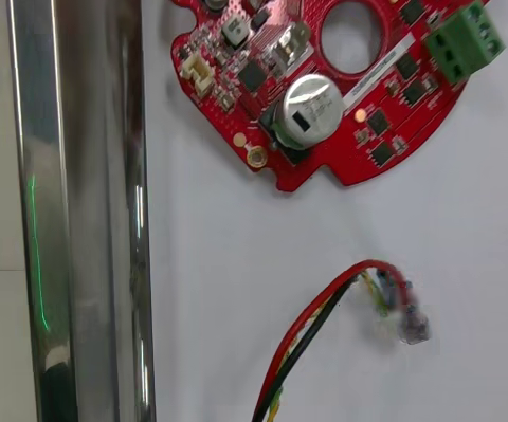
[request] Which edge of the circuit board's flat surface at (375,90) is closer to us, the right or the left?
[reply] left
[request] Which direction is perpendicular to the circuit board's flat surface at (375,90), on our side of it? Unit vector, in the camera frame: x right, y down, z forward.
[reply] (0.19, 0.06, -0.98)
